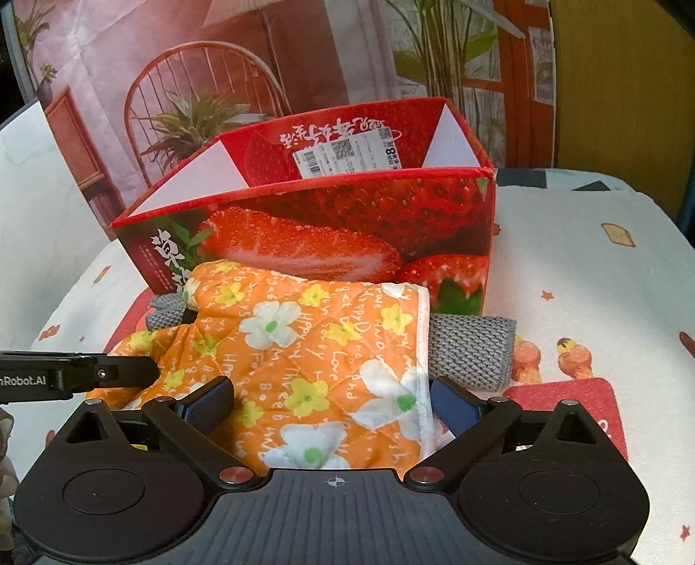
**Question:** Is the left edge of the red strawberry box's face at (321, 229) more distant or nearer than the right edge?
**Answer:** more distant

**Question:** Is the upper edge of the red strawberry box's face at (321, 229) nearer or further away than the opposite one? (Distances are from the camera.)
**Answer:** nearer

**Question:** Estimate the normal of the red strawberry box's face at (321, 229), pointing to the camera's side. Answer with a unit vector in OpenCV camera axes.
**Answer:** [-0.18, 0.66, -0.73]

